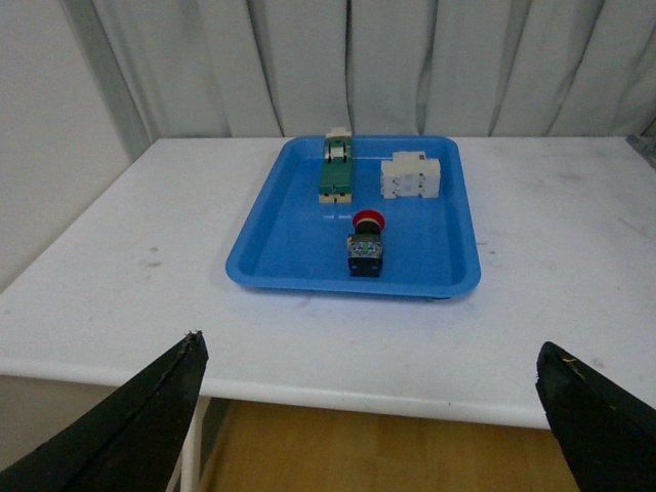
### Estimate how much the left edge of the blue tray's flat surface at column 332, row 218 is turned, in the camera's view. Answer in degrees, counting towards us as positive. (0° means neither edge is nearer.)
-7

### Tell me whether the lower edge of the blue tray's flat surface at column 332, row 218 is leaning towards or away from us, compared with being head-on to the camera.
Towards us.

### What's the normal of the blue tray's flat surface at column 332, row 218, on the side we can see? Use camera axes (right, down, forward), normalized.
x=-0.08, y=-0.76, z=-0.65

